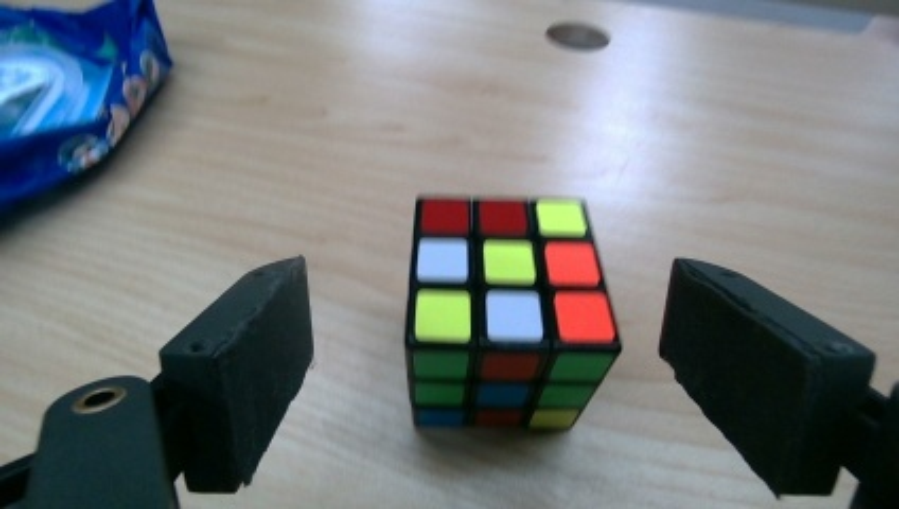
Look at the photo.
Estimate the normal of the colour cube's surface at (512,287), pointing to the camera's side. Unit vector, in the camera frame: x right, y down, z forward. x=0.03, y=-0.64, z=-0.77
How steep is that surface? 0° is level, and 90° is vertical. 1 deg.
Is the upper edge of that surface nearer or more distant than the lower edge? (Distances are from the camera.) More distant.
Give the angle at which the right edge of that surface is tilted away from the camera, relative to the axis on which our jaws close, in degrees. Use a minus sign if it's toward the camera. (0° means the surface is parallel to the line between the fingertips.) 1
